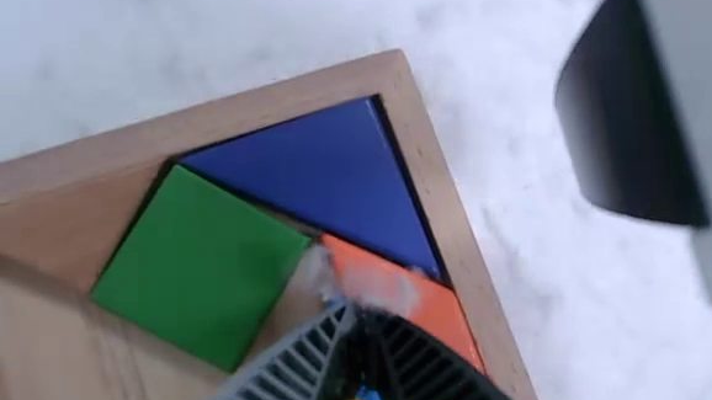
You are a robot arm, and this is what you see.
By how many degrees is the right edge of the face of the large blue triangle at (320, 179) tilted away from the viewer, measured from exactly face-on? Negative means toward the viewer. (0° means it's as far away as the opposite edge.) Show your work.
Normal (right, down, forward): (0.07, -0.11, -0.99)
Result: 0
